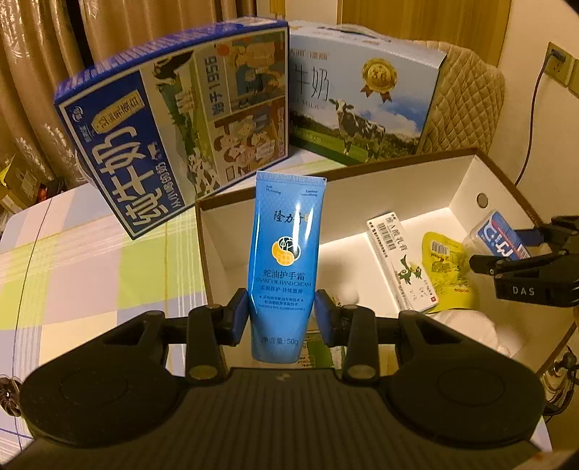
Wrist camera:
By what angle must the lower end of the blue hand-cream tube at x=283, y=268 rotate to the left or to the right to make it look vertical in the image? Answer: turn it right by 5°
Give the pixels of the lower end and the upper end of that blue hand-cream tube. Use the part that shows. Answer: x=275, y=363 and x=290, y=173
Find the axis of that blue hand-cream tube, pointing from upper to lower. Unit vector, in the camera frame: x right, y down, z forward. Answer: [-0.07, 0.98, -0.20]
